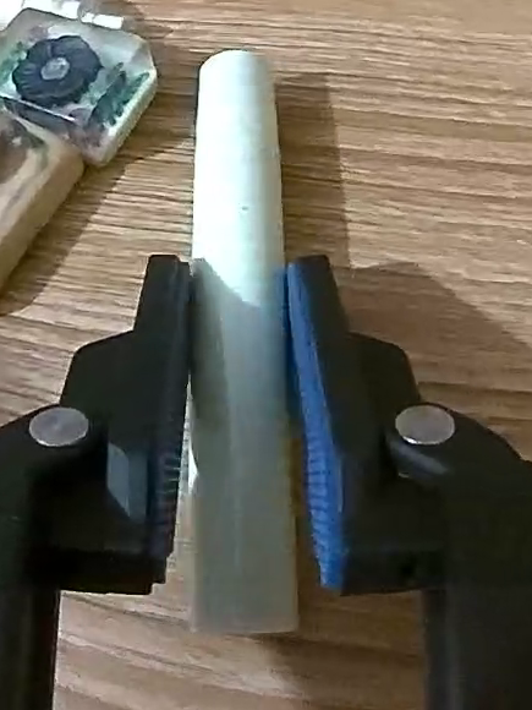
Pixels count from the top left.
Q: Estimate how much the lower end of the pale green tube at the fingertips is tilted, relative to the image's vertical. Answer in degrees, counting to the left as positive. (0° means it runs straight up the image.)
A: 0
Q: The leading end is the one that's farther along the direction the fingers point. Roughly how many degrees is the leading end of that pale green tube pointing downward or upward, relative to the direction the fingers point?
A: upward by 37 degrees
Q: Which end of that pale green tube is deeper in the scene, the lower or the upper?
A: the upper end
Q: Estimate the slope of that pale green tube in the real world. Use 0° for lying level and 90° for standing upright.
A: 2 degrees
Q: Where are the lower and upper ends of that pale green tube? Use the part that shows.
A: (239, 634) and (236, 50)
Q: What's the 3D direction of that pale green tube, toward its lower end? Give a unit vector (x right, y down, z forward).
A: (0.02, 0.95, -0.32)
